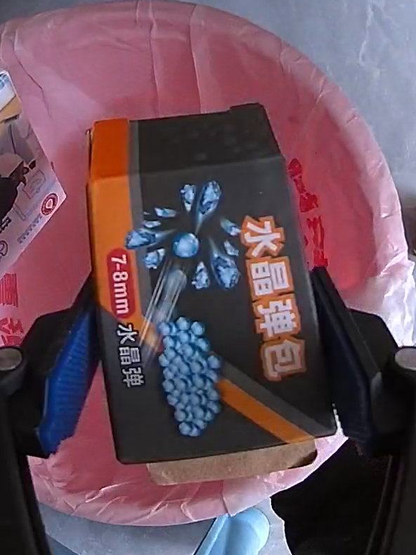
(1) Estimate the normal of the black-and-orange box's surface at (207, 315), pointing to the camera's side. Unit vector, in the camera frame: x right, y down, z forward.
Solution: [0.00, -0.15, -0.99]
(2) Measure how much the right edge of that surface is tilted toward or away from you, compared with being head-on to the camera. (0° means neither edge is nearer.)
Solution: 0°
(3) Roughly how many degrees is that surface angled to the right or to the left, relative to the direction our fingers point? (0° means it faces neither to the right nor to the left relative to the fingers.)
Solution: 0°
